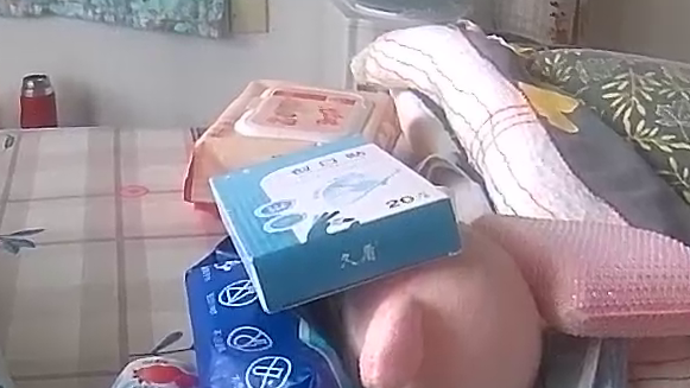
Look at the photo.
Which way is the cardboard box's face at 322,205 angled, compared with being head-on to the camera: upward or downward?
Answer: up
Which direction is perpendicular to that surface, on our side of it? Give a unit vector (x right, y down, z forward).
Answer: [-0.25, -0.92, -0.30]
